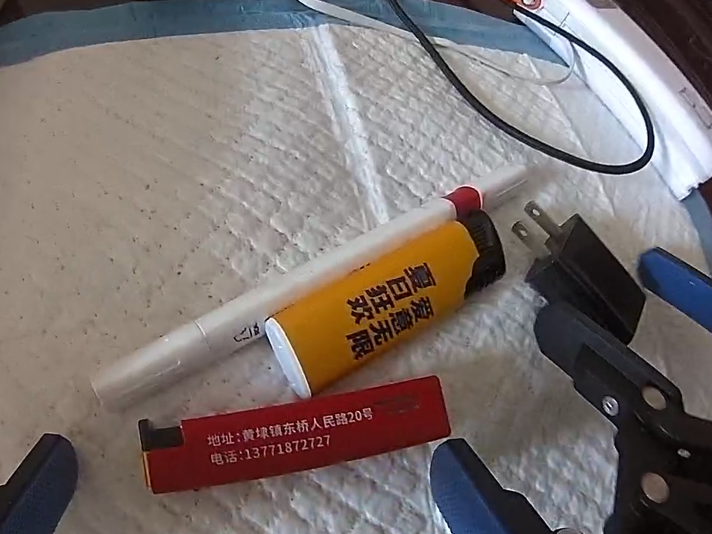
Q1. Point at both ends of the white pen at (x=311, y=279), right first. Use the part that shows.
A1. (x=524, y=165) and (x=97, y=396)

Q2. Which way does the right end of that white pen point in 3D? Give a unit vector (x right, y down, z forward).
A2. [0.80, -0.44, 0.40]

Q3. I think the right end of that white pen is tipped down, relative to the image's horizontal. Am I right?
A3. No

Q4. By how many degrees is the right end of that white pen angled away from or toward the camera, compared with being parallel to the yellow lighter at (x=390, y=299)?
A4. 3° toward the camera

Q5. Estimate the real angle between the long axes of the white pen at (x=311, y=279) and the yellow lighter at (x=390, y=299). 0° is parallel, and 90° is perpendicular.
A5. 3°

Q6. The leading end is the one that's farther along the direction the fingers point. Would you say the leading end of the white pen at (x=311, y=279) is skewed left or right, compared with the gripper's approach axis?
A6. Right

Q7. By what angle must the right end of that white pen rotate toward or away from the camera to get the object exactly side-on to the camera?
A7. Turn it 24° toward the camera

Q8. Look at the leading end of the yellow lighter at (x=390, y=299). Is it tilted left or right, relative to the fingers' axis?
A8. Right

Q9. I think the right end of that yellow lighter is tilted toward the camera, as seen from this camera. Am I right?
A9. No

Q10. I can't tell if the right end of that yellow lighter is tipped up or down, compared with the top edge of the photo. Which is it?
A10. Up

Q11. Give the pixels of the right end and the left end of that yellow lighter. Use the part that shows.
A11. (x=498, y=231) and (x=279, y=365)

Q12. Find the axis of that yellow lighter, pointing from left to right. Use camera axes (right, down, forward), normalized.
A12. [0.78, -0.43, 0.45]

